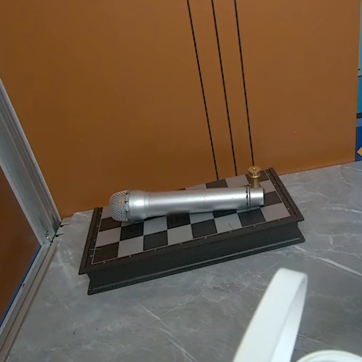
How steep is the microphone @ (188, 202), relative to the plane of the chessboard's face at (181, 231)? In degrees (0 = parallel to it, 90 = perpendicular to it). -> 4 degrees
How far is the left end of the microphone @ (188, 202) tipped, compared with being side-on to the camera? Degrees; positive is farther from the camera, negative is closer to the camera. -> 9
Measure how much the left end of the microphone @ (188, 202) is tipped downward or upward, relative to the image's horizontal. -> 4 degrees downward
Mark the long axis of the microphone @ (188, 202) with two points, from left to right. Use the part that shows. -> (108, 207) and (264, 196)
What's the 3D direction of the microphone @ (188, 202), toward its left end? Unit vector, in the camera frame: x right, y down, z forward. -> x=-0.98, y=0.07, z=0.16
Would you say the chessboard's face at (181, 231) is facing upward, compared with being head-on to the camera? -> Yes
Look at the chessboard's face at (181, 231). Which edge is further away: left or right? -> The left edge
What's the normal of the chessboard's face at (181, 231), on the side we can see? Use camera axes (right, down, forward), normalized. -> x=-0.21, y=-0.85, z=-0.48
